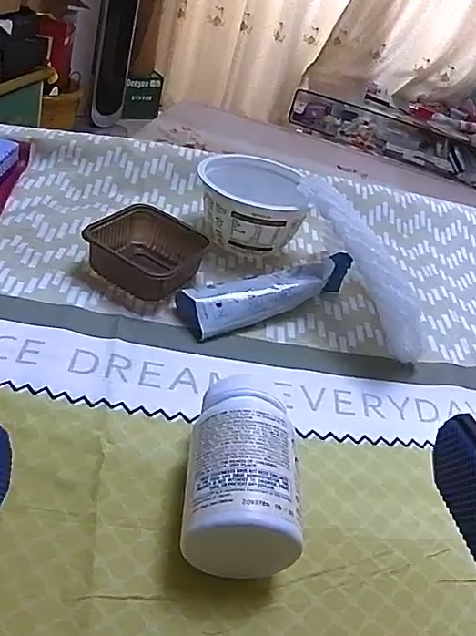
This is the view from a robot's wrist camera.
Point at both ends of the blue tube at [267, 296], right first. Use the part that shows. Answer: [355, 268] and [179, 325]
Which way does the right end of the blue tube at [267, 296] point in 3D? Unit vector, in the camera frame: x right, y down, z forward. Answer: x=0.81, y=-0.27, z=0.53
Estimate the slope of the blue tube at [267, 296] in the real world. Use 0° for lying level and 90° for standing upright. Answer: 4 deg
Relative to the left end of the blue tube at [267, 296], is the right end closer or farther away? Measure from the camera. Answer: farther away
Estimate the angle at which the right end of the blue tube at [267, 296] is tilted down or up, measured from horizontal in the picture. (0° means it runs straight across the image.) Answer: up by 18 deg
